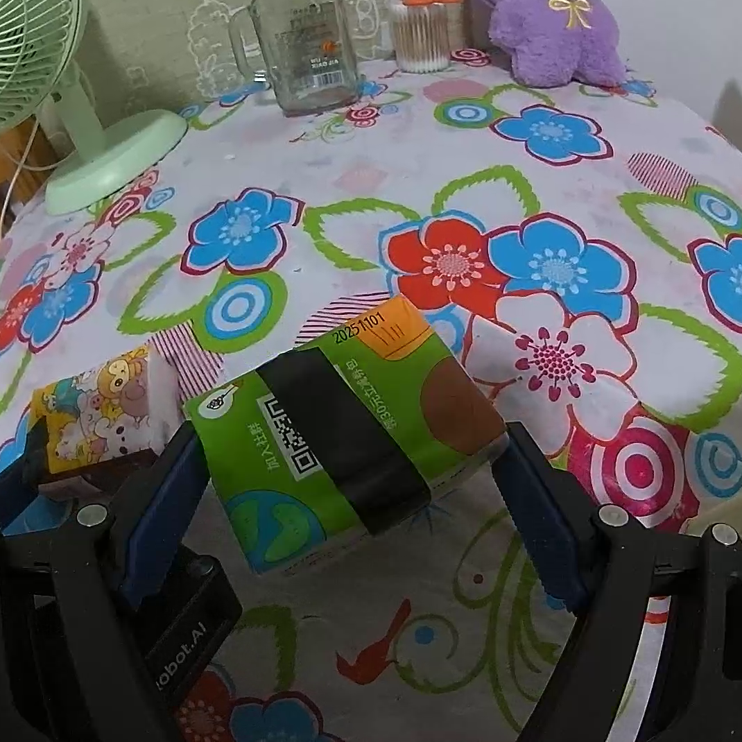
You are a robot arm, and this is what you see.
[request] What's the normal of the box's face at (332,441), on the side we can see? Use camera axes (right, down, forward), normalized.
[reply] (0.00, -0.47, -0.88)
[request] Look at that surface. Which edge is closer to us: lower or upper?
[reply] Lower
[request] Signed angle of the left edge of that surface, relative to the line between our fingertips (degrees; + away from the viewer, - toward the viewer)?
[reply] 3
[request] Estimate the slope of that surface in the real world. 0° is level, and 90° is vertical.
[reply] 10 degrees
